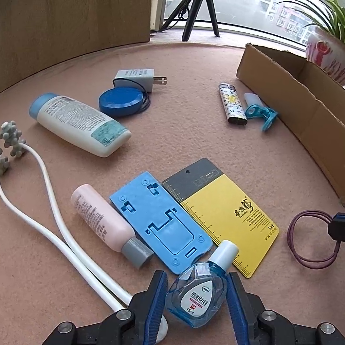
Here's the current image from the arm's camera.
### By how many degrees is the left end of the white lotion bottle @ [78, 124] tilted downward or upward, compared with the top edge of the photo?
28 degrees upward

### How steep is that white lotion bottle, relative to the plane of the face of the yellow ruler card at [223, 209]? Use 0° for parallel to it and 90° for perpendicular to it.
6 degrees

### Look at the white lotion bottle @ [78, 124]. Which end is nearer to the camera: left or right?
The right end

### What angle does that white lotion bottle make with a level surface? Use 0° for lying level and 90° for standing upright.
5 degrees

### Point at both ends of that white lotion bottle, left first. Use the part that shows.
[33, 100] and [123, 149]

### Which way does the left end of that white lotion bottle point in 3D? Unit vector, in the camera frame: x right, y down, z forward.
(-0.83, -0.51, 0.21)

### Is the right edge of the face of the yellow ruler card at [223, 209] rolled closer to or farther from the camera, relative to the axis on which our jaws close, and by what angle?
8 degrees farther from the camera

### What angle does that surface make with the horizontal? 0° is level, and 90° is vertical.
1 degree

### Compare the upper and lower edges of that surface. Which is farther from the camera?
The upper edge

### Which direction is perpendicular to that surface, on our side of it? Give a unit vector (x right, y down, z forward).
(0.05, -0.60, -0.80)

